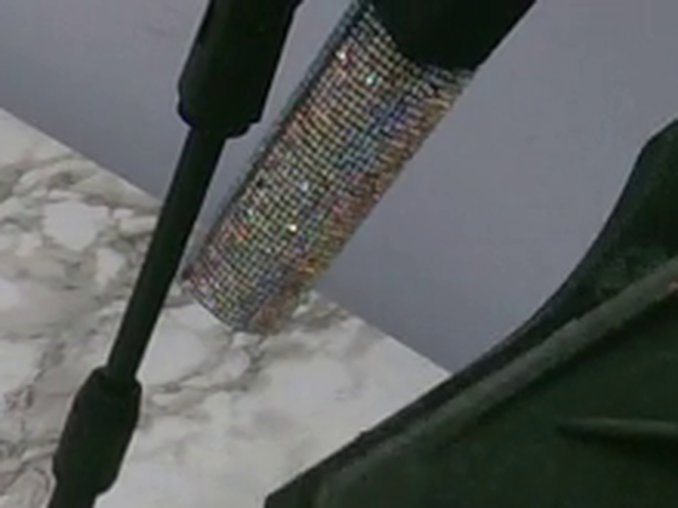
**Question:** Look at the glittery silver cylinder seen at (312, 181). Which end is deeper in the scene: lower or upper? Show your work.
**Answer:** Ends: upper (417, 30); lower (219, 315)
Axis, lower to upper (right, down, forward): (0.55, -0.73, -0.42)
Result: the lower end

